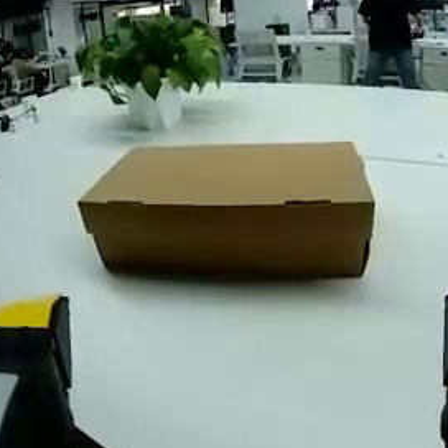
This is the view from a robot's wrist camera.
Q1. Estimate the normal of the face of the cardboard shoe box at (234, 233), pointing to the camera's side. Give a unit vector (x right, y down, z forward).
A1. [-0.19, 0.58, -0.79]

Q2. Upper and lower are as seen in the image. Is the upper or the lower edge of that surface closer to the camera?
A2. upper

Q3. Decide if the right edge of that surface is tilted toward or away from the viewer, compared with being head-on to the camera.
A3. toward

